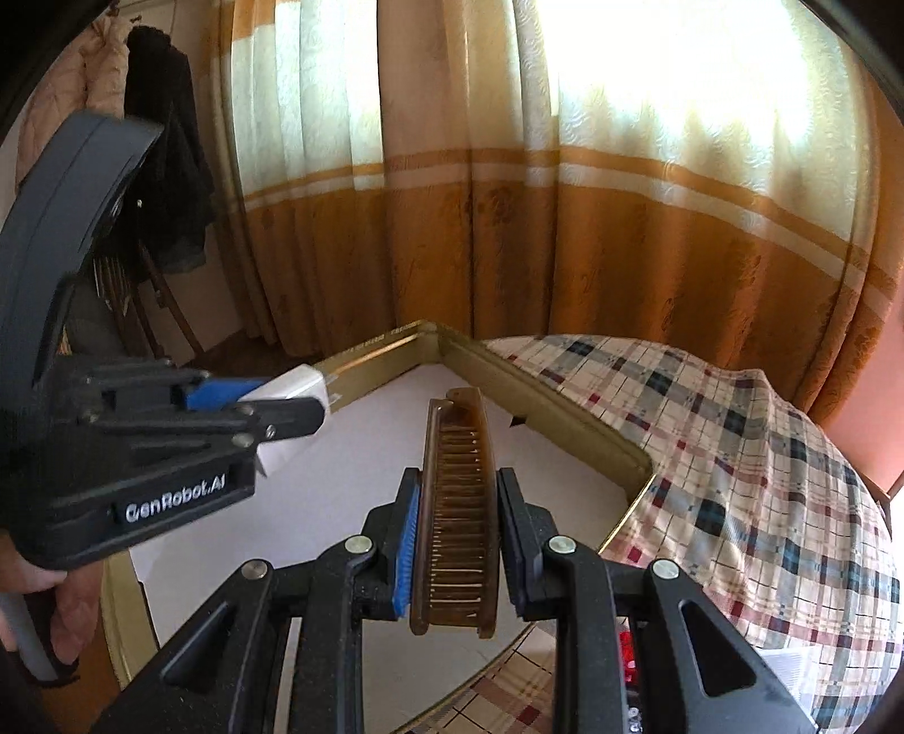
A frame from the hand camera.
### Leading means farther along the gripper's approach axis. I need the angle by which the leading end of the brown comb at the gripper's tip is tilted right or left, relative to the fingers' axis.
1 degree left

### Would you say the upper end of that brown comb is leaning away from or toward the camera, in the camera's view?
Away from the camera

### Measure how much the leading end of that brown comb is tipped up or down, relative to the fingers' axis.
22 degrees up

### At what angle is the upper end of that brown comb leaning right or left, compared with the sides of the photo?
1 degree left

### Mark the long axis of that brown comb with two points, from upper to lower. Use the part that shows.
(x=455, y=387) and (x=459, y=639)

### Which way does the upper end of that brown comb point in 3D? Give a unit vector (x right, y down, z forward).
(0.00, -0.55, 0.83)

